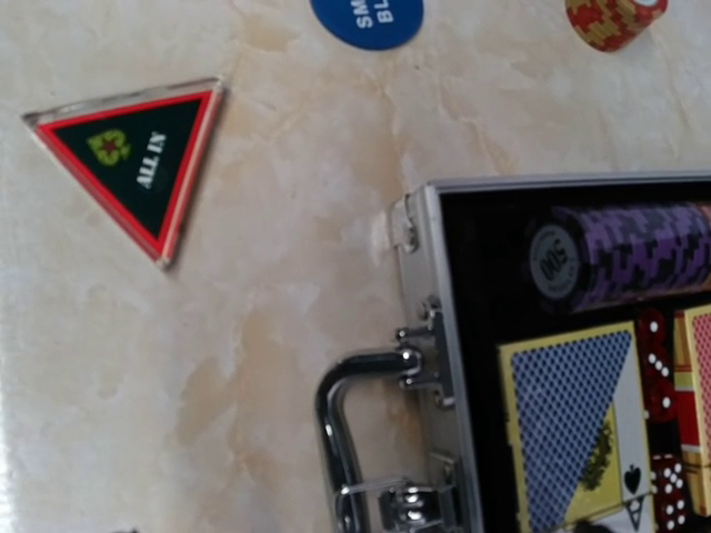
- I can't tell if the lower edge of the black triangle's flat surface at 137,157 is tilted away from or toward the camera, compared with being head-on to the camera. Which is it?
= toward
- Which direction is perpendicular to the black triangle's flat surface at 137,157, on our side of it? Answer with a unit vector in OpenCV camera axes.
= (0.30, -0.16, -0.94)
